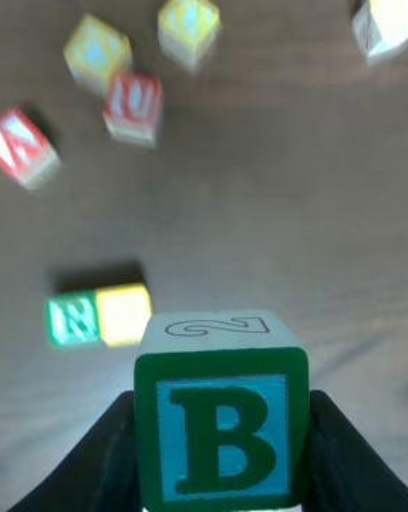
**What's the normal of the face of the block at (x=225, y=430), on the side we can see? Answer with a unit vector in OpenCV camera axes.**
(0.05, 0.06, -1.00)

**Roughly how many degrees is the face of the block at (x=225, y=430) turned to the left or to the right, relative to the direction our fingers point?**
To the right by 4 deg

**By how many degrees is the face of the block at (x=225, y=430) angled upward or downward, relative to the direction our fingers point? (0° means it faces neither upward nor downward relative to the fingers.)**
Upward by 23 deg

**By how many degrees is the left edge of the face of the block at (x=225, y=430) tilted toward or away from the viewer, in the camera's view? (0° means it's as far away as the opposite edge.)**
Toward the viewer by 6 deg

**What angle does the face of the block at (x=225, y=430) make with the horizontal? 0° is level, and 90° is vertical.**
6 deg

